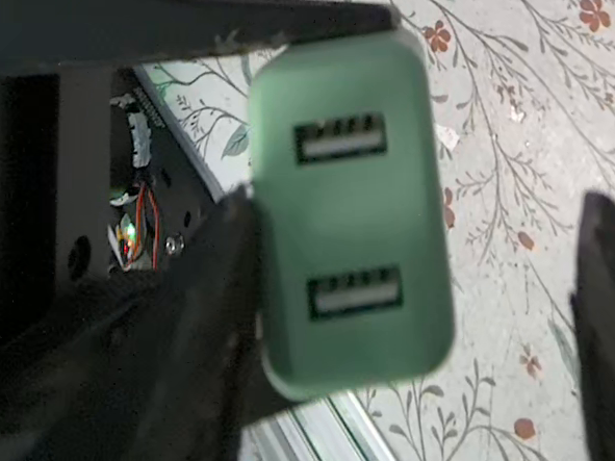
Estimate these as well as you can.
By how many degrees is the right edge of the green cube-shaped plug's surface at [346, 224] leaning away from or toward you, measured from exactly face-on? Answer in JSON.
{"direction": "toward", "degrees": 2}
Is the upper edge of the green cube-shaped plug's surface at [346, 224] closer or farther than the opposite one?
Closer.
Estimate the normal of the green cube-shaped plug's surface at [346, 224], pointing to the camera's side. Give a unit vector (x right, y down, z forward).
[-0.08, 0.27, -0.96]
